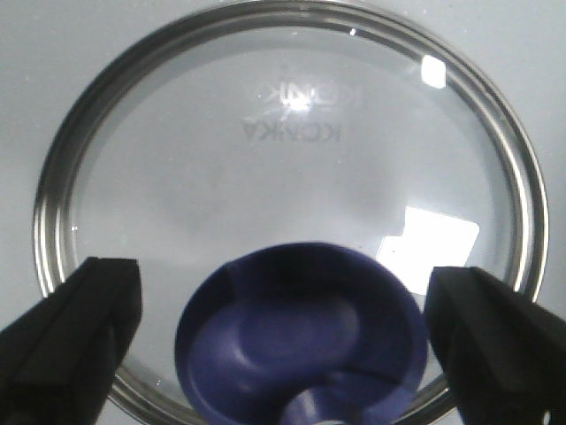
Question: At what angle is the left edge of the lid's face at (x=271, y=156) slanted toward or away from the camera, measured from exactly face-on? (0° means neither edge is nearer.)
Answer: away by 2°

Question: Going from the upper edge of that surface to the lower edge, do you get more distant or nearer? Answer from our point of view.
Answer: more distant

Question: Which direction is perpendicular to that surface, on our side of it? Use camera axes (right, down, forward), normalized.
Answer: x=-0.01, y=0.32, z=-0.95

